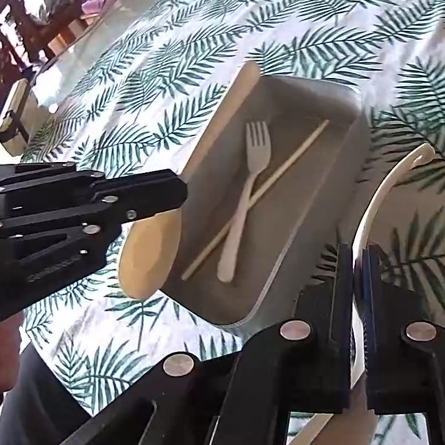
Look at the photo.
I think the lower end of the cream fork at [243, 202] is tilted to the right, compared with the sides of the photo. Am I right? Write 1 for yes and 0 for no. 0
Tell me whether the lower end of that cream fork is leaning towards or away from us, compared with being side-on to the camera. Towards.
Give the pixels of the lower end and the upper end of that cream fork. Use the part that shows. [222, 281] and [268, 123]
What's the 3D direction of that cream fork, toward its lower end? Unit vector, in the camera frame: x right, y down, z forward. x=-0.28, y=0.88, z=-0.38
